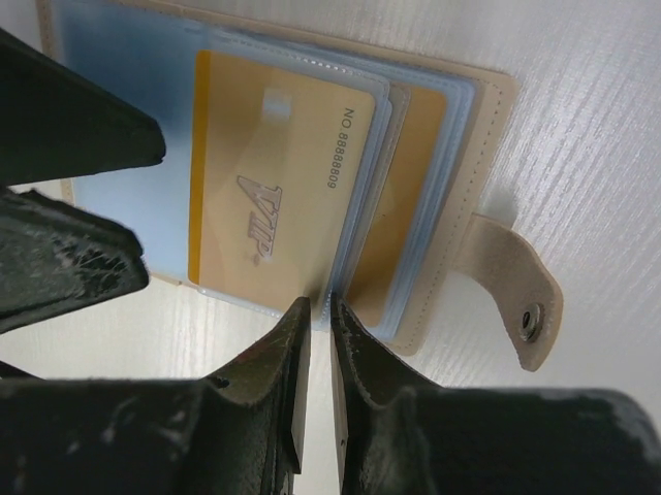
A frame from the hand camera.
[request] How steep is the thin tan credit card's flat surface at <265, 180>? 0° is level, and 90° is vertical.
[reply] 4 degrees.
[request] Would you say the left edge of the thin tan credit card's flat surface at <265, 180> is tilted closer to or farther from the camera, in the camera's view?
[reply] Farther from the camera.
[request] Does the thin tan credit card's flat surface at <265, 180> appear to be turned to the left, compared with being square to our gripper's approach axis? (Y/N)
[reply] Y
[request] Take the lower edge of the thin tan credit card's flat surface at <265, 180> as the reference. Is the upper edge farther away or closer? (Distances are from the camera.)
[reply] Closer.
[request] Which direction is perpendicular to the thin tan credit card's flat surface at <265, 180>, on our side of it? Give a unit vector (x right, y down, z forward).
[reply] (-0.22, 0.44, -0.87)
